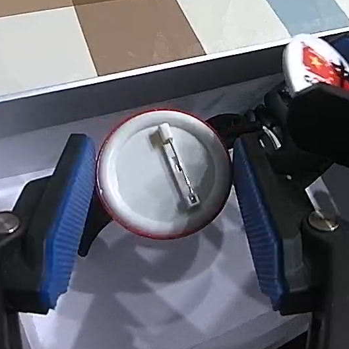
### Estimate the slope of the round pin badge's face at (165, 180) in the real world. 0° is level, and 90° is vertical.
15°

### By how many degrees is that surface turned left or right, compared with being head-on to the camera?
right by 7°

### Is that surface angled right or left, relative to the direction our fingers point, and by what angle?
right by 8°

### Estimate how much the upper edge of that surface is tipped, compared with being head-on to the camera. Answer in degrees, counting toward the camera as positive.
-7

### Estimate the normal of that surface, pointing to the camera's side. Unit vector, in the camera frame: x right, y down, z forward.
(0.14, -0.14, -0.98)

